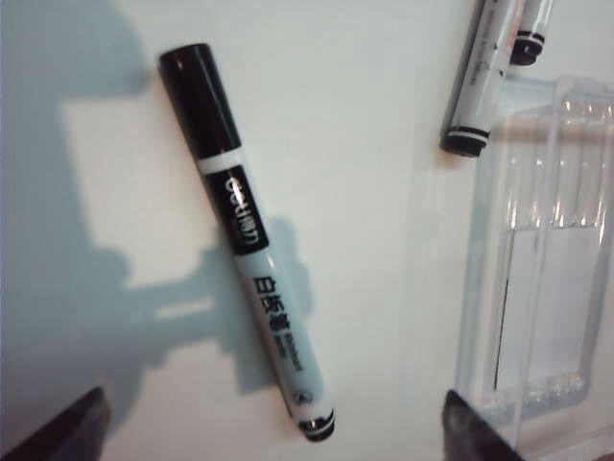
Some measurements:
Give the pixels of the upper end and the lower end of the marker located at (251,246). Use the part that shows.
(178,48) and (322,439)
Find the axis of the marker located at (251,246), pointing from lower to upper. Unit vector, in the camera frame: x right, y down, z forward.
x=-0.30, y=-0.91, z=-0.27
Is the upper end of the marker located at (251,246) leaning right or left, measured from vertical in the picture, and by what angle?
left by 20°
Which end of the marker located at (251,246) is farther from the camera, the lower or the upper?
the lower end
